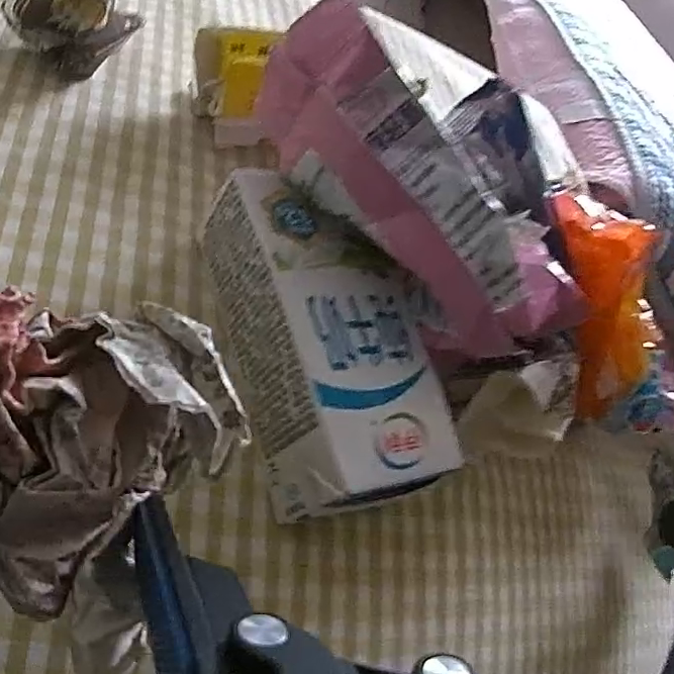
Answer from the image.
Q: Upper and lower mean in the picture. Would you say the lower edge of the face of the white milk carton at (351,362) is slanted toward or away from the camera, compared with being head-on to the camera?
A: toward
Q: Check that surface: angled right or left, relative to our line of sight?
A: right
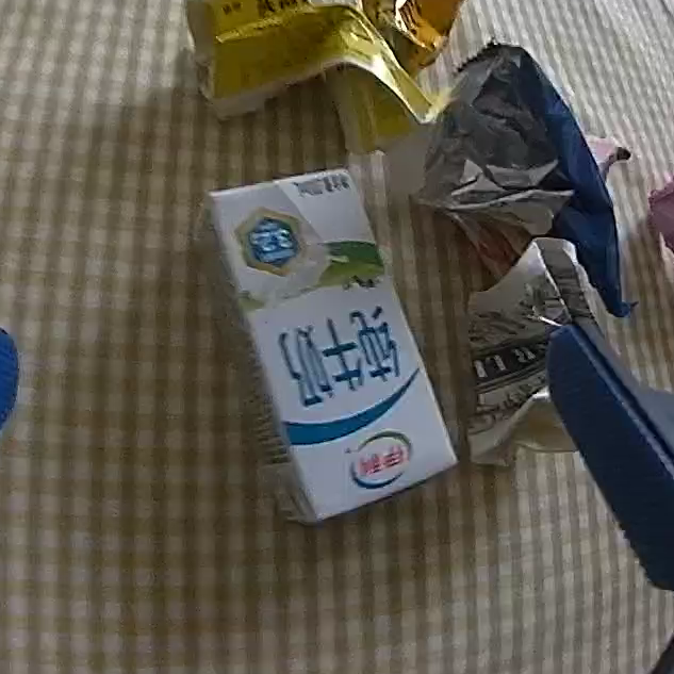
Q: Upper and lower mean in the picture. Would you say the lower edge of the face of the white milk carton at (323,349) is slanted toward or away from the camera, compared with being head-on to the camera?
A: toward
